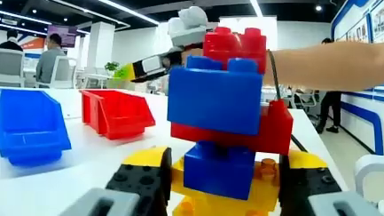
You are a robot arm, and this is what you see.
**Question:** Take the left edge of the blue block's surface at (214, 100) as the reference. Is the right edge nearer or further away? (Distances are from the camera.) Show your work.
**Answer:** Normal (right, down, forward): x=-0.35, y=0.12, z=-0.93
Result: Nearer.

